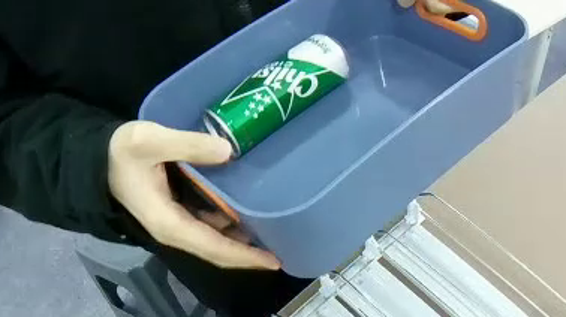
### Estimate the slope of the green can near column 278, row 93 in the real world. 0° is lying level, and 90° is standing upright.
7°

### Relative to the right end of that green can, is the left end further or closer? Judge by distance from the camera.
closer

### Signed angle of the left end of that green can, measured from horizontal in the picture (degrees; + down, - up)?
37

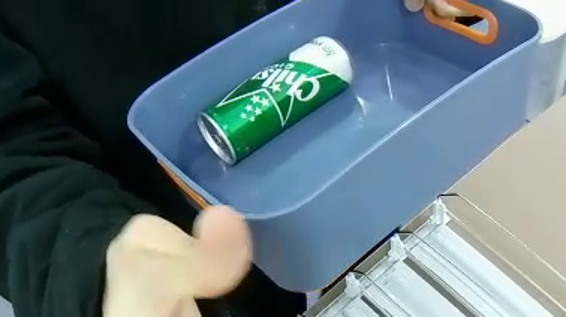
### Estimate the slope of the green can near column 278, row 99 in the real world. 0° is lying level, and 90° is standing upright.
1°

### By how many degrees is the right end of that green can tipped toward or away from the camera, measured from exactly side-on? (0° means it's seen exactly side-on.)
away by 22°

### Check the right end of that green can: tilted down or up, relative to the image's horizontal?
up

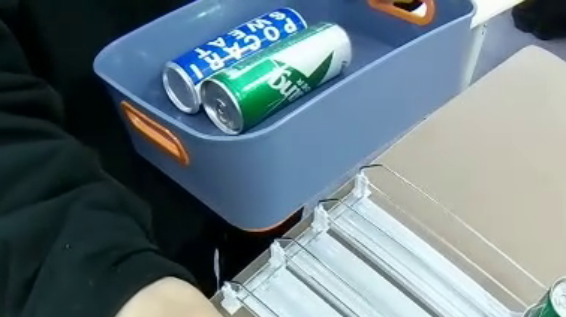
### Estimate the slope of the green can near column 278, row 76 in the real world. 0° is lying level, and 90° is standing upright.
1°

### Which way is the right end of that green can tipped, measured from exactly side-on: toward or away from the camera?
away

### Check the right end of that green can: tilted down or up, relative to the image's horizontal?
up

